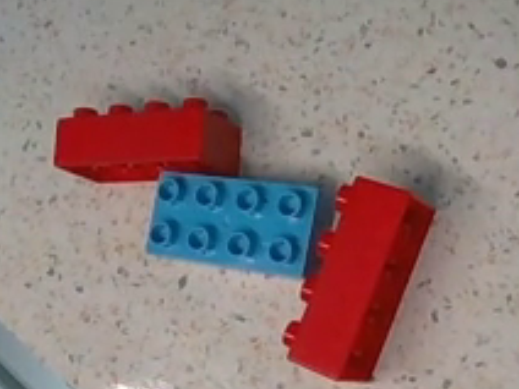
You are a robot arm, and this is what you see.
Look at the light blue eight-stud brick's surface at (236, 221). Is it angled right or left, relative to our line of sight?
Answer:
Left.
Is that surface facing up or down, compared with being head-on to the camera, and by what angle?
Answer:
9 deg up.
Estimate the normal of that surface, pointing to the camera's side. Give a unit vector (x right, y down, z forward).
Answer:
x=-0.40, y=-0.17, z=-0.90
